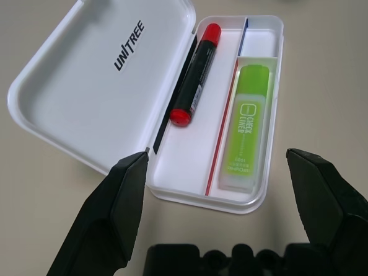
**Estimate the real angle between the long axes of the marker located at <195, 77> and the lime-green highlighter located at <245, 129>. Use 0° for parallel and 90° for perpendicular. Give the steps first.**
Ends: upper <215, 23>; lower <177, 125>
Axis, lower to upper (right, down, forward): [0.28, -0.82, 0.50]
Other ends: upper <255, 64>; lower <235, 191>
Other axis, lower to upper: [0.24, -0.84, 0.48]
Result: 2 degrees

